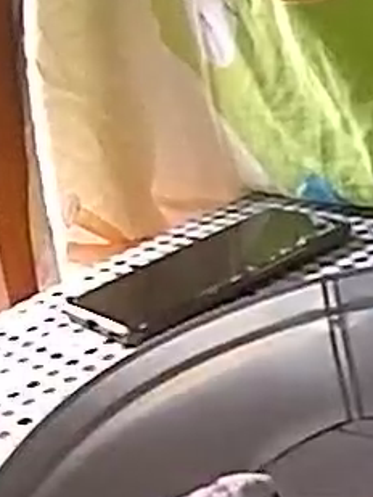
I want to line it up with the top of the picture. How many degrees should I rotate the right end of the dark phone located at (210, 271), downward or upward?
Turn it 25° down.

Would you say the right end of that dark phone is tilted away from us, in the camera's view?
Yes.

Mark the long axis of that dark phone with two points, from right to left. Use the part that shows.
(345, 211) and (79, 334)

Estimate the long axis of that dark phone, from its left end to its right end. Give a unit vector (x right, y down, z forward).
(0.83, -0.33, 0.45)

